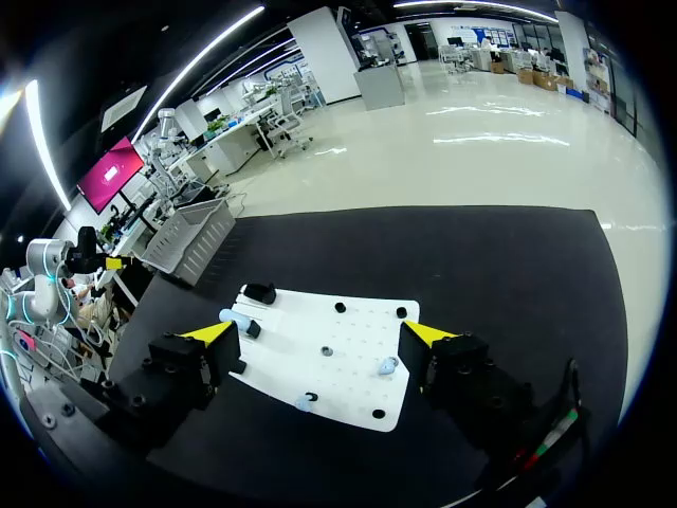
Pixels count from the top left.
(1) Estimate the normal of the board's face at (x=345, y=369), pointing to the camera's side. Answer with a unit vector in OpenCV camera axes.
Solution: x=-0.32, y=-0.61, z=-0.72
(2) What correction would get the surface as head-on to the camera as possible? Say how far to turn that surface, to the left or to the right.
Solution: Turn it 17 deg to the right.
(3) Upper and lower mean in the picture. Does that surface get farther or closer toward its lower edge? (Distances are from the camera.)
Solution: Closer.
